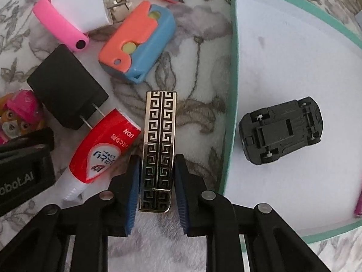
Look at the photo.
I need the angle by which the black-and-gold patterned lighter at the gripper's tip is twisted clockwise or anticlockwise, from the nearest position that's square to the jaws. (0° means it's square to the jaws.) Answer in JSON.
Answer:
{"direction": "clockwise", "degrees": 6}
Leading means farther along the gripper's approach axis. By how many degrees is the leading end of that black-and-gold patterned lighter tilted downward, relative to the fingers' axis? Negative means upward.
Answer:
-59
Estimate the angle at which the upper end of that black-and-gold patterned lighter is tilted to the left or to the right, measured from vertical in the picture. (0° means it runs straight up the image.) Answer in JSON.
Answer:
{"direction": "right", "degrees": 5}
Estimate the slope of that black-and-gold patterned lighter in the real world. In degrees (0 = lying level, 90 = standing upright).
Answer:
2°
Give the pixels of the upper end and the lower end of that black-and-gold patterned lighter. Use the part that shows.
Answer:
164,90 and 153,212
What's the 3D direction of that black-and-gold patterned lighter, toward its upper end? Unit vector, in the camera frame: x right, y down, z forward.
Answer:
[0.06, -0.99, 0.16]
